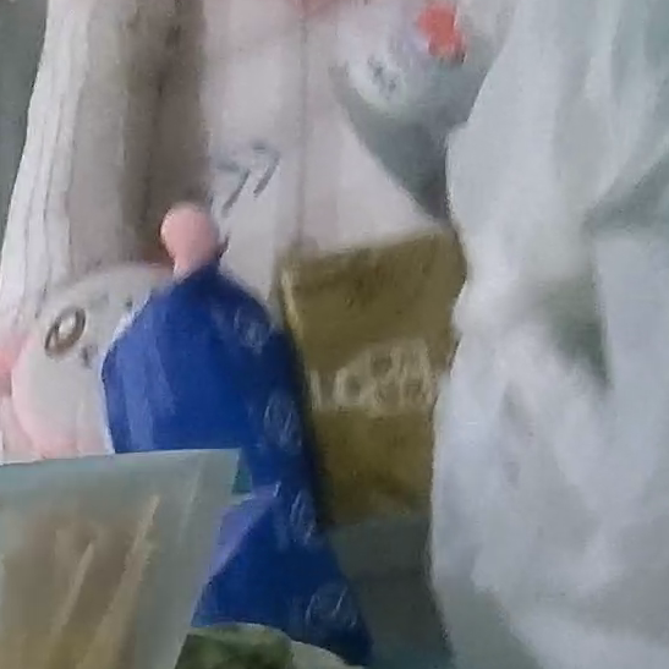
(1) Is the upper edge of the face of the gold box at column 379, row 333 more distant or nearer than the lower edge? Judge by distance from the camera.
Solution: More distant
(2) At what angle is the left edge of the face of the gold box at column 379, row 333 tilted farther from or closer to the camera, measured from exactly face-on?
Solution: 21 degrees farther from the camera
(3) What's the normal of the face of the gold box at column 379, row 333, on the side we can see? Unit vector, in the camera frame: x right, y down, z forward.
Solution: (-0.36, -0.45, -0.81)
